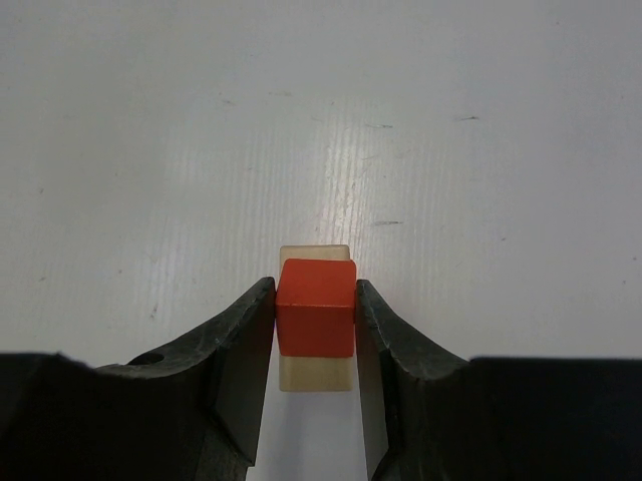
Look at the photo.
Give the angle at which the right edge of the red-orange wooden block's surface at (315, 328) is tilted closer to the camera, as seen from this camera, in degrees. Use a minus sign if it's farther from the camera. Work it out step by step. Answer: Normal (right, down, forward): [-0.07, 0.44, -0.89]
Result: 6
